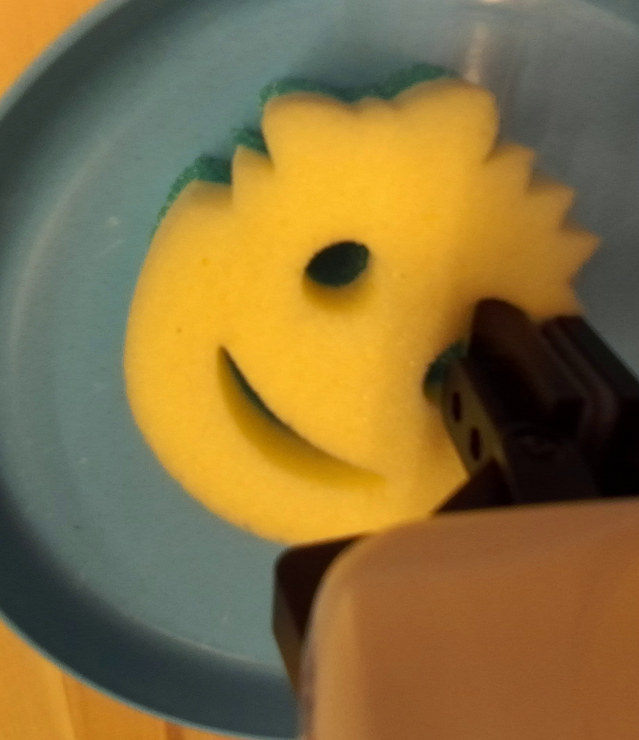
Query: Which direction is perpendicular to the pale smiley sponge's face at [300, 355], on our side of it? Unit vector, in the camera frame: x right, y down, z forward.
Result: x=0.09, y=0.37, z=-0.93
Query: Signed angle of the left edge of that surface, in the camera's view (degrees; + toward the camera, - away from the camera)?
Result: 4
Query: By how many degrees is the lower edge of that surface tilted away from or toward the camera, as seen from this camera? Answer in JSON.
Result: {"direction": "away", "degrees": 20}
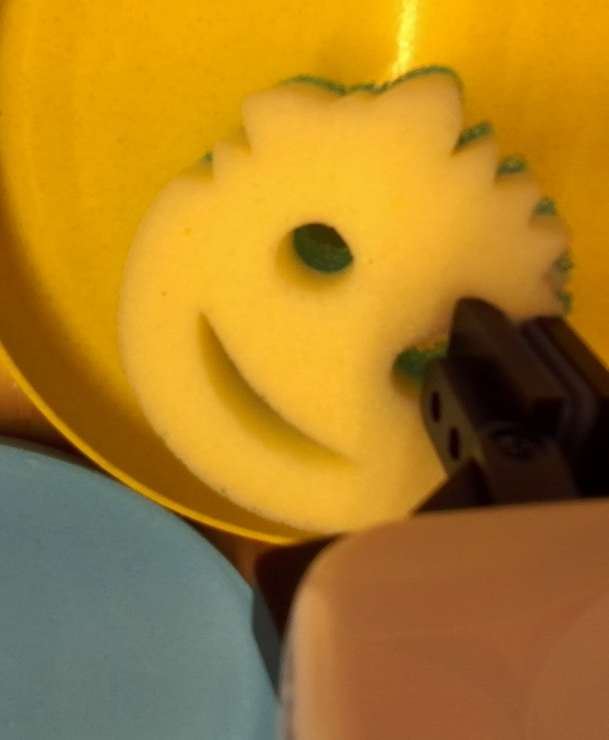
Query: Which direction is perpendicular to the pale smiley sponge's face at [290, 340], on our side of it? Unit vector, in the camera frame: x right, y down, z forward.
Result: x=-0.01, y=0.32, z=-0.95
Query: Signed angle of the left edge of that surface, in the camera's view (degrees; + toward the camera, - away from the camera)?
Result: -2
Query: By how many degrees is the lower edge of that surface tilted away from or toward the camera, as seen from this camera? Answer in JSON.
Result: {"direction": "away", "degrees": 16}
